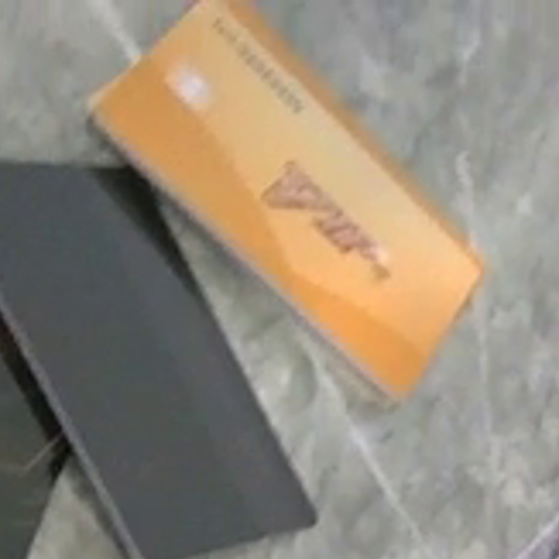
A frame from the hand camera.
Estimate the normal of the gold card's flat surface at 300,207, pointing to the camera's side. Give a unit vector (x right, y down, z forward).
[0.51, -0.48, -0.71]
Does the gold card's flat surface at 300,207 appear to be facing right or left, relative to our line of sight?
right
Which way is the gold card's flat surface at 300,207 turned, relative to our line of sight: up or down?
up
